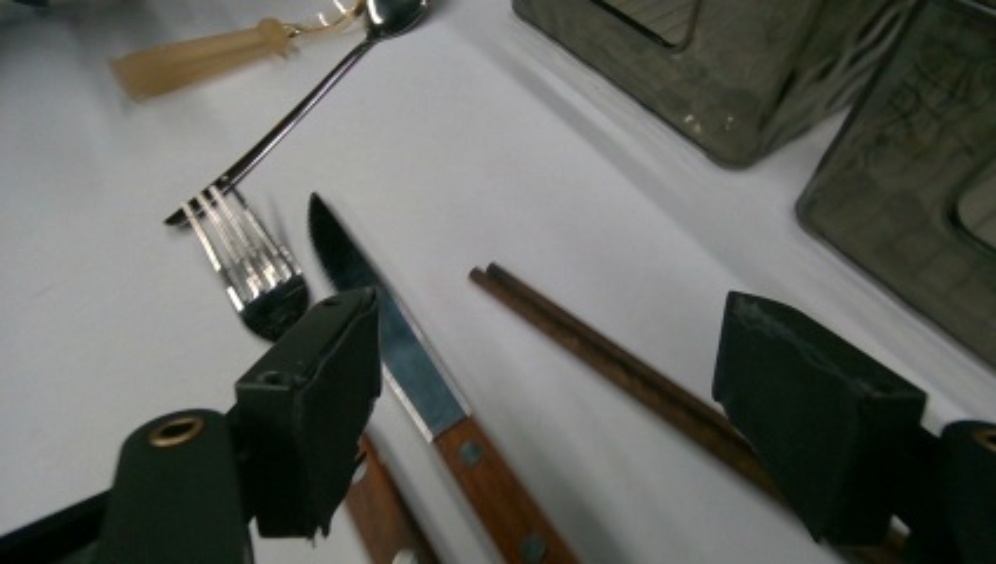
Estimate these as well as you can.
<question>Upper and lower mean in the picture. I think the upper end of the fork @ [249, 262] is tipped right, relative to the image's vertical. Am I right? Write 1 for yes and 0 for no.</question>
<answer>0</answer>
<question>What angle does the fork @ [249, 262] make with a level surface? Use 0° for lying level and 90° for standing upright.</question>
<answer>2°.</answer>
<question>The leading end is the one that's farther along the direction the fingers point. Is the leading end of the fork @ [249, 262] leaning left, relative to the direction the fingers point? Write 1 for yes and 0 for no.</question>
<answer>1</answer>
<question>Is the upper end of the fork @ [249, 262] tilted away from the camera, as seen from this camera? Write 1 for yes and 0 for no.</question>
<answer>1</answer>
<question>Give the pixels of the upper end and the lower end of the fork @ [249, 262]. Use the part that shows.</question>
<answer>[204, 189] and [292, 330]</answer>
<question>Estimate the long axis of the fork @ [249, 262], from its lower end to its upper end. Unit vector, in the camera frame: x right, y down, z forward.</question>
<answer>(-0.62, -0.61, 0.50)</answer>
